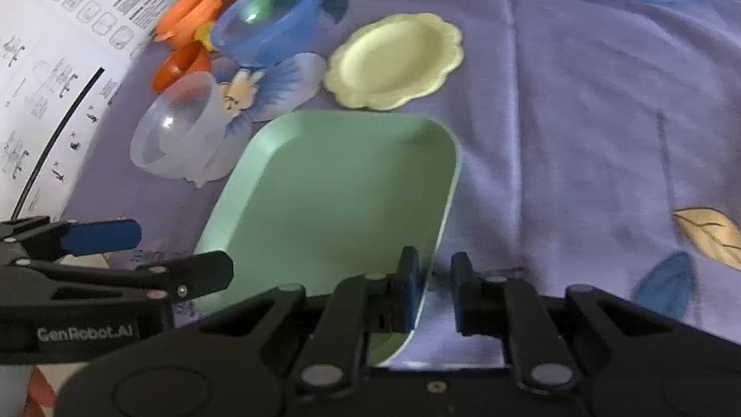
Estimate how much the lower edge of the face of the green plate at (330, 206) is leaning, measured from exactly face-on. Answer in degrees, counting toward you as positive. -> 28
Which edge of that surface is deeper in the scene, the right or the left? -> left
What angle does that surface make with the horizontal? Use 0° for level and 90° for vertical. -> 2°
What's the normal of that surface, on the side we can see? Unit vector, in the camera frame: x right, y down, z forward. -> x=-0.35, y=-0.43, z=-0.84
